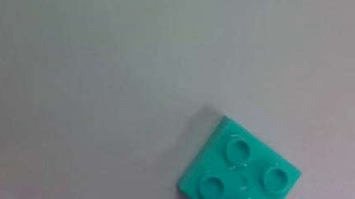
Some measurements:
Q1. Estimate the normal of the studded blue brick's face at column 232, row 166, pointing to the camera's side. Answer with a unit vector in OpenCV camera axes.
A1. (0.02, 0.01, -1.00)

